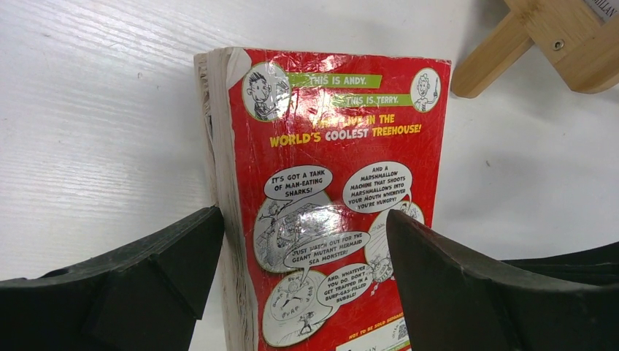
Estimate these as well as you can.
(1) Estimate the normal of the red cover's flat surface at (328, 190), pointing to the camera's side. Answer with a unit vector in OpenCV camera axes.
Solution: (0.49, 0.26, -0.83)
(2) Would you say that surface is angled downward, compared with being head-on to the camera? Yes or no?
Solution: yes
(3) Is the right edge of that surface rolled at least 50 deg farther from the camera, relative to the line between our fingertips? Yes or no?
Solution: no
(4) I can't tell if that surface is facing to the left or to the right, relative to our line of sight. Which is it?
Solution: right
